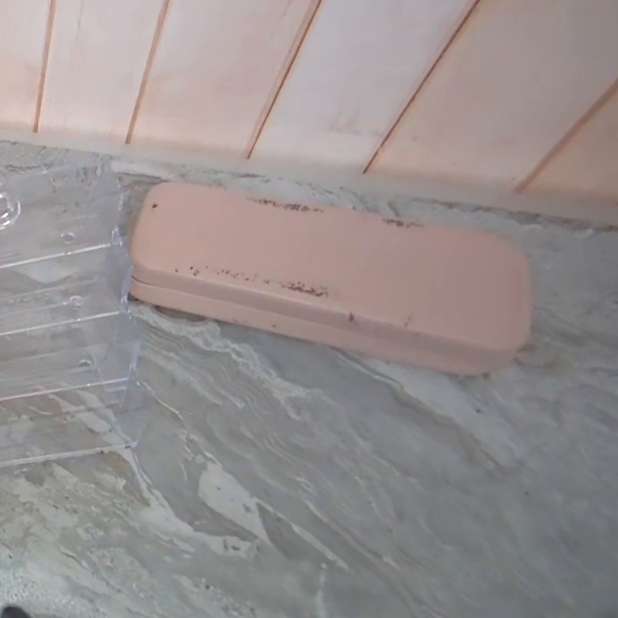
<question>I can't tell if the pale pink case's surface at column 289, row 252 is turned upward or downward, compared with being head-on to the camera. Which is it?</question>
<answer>Up</answer>
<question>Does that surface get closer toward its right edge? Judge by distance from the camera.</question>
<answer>No</answer>
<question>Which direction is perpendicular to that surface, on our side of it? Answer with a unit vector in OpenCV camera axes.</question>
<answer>[0.36, -0.56, -0.75]</answer>
